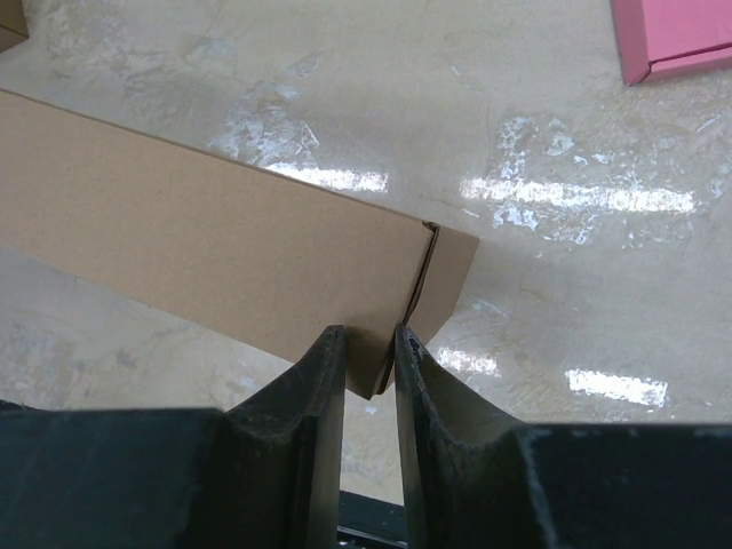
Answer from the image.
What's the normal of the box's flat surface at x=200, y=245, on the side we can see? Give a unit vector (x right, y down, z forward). [-0.27, -0.02, -0.96]
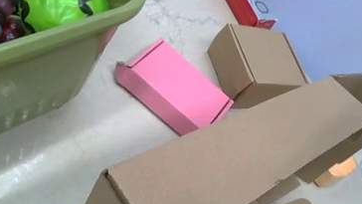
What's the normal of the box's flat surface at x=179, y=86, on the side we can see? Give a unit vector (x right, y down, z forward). [0.45, -0.54, -0.71]
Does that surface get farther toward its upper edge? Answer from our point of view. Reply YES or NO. YES
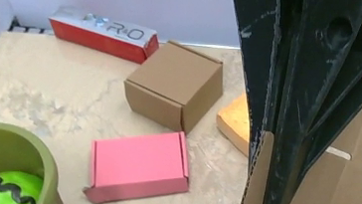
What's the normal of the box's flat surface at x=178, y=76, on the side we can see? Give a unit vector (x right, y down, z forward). [-0.05, -0.72, -0.69]
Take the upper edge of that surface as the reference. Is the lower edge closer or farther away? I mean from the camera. Closer
